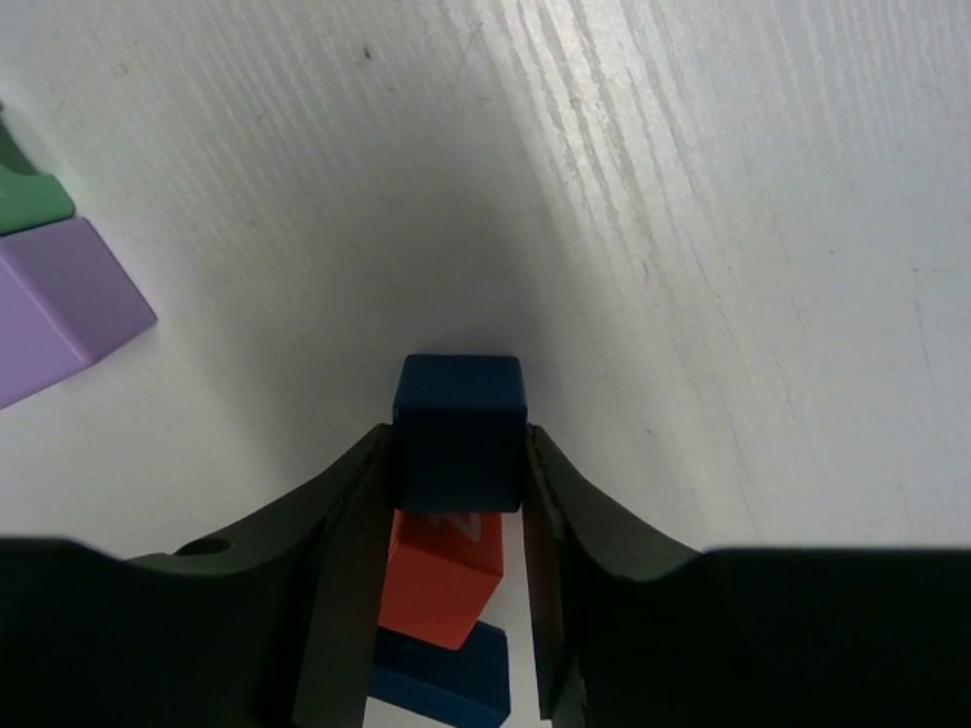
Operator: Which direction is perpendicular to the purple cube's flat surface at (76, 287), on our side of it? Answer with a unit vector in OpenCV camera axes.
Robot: x=0.90, y=-0.40, z=-0.17
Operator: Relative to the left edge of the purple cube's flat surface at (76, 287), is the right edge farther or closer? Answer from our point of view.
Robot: farther
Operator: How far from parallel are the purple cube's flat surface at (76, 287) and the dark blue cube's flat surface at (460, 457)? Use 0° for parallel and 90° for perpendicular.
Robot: 89 degrees
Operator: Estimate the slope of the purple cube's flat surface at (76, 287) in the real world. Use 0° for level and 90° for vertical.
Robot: 89 degrees
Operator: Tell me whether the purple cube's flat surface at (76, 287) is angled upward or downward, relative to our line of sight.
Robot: up
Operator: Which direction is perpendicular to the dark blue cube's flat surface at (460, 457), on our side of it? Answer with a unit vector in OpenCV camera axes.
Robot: x=0.03, y=0.42, z=-0.91
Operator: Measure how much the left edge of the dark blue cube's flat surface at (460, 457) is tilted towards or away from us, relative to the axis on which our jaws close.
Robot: towards by 2 degrees
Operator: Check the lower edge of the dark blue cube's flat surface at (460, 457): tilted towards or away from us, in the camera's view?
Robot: away
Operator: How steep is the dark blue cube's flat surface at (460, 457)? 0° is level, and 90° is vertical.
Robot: 2 degrees
